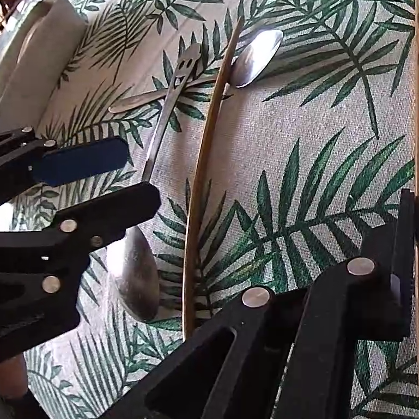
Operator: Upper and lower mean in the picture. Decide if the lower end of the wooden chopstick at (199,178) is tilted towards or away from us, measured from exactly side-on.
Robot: Towards.
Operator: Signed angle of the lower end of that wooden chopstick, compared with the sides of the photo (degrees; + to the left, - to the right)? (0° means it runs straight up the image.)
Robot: 9
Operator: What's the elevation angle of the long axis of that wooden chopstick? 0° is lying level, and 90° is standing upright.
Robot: 1°.
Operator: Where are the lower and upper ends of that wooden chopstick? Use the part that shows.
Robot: (191,341) and (241,20)
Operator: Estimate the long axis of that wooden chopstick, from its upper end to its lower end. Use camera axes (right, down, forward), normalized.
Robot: x=-0.15, y=0.97, z=-0.17
